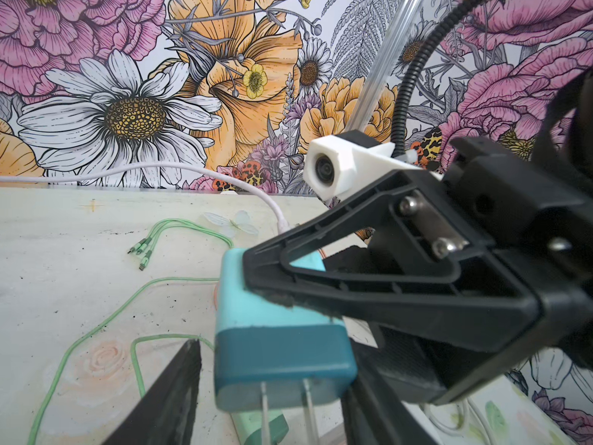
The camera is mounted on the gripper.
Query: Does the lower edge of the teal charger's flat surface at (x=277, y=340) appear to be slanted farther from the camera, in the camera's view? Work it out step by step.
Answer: Normal (right, down, forward): [0.16, -0.61, -0.77]
Result: no
